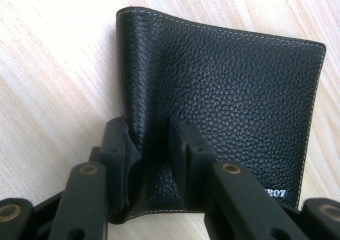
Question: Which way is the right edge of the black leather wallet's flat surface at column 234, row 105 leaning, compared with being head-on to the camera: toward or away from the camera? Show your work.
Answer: Normal (right, down, forward): (0.32, 0.08, -0.94)
Result: Away

